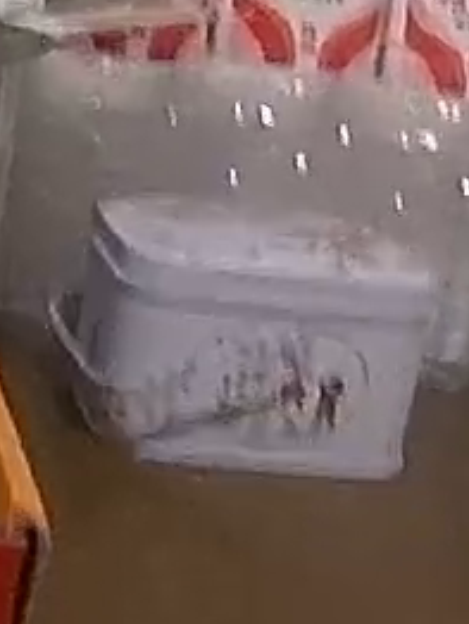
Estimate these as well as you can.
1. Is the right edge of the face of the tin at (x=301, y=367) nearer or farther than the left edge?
farther
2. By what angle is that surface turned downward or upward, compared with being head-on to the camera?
down by 18°
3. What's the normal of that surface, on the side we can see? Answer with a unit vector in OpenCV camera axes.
x=0.30, y=0.26, z=-0.92
